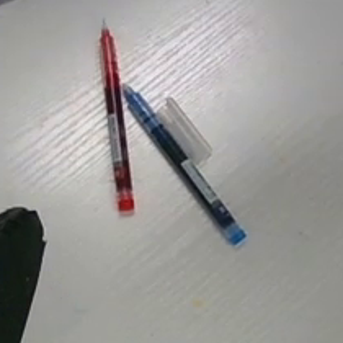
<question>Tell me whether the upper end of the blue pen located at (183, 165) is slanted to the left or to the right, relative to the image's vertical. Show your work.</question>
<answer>Ends: upper (123, 86); lower (242, 242)
Result: To the left</answer>
